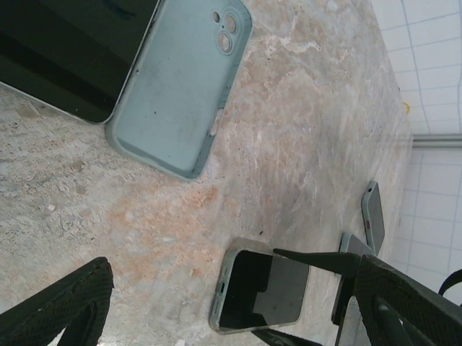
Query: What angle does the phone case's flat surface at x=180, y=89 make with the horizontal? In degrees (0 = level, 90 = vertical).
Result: 0°.
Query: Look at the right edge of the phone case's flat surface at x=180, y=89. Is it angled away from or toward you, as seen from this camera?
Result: Away.
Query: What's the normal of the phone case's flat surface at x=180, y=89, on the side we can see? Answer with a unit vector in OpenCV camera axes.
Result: (0.74, 0.06, -0.67)
